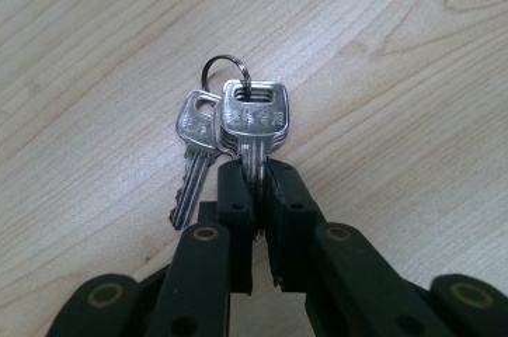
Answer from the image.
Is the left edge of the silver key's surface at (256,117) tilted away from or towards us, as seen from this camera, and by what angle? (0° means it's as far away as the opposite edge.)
5° towards.
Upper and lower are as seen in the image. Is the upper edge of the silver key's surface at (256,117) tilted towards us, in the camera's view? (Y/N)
N
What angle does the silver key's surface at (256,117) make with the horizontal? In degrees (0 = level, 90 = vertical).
7°.
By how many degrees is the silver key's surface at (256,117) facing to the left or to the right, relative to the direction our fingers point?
1° left.
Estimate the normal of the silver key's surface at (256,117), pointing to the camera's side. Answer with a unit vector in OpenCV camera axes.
(0.08, -0.13, -0.99)
